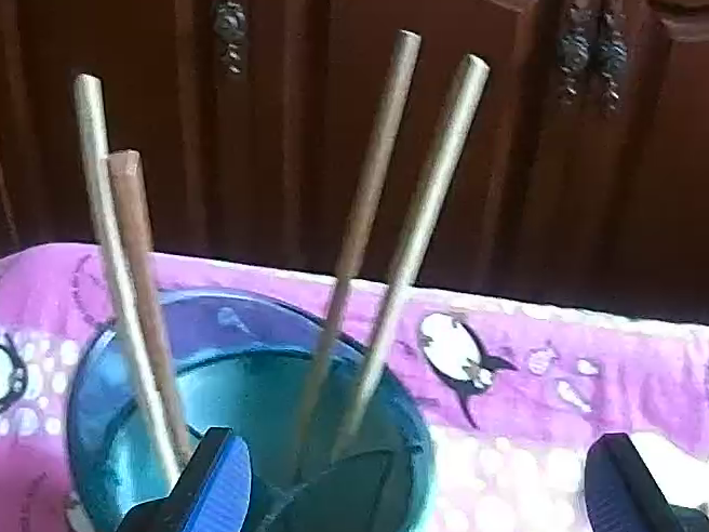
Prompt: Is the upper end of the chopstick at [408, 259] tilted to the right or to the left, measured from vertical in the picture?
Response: Right.

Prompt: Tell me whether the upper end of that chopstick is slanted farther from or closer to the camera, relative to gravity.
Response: Farther.

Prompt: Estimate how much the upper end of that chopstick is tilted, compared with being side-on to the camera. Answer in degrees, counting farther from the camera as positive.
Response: -13

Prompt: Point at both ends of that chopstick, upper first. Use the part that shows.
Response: [478, 57] and [338, 462]

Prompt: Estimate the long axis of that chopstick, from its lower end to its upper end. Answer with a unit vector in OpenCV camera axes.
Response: x=0.30, y=-0.92, z=-0.23

